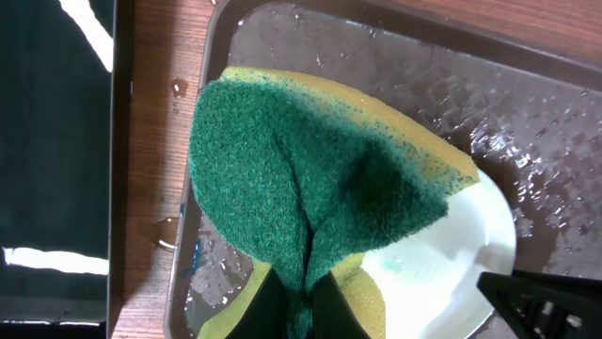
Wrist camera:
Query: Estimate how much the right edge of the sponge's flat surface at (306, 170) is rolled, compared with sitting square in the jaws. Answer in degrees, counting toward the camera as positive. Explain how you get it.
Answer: Normal (right, down, forward): (-0.09, -0.15, -0.98)
Line between the fingertips: (1.00, 0.01, 0.00)
Result: 5
